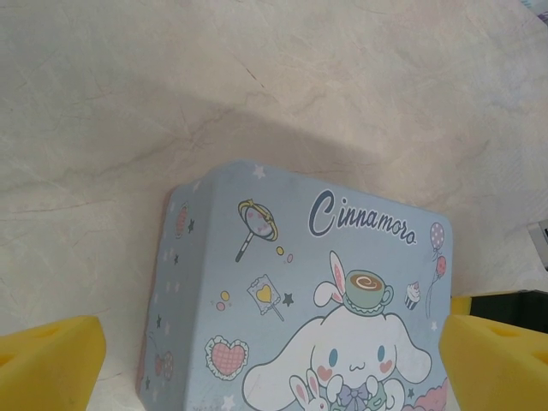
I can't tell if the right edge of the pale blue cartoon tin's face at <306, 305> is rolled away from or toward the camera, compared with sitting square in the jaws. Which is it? Away.
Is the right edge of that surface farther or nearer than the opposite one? Farther.
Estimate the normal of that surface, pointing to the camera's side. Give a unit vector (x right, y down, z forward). x=0.55, y=-0.06, z=-0.83
